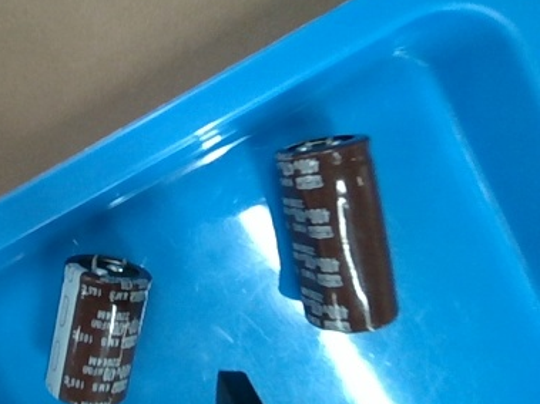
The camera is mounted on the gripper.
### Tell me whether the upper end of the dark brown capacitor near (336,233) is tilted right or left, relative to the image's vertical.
left

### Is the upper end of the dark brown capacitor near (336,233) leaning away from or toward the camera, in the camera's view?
toward the camera

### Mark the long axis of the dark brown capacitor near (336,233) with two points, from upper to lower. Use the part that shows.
(317,139) and (356,331)

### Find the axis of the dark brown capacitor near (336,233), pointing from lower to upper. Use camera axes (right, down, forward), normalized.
x=-0.20, y=-0.95, z=-0.22

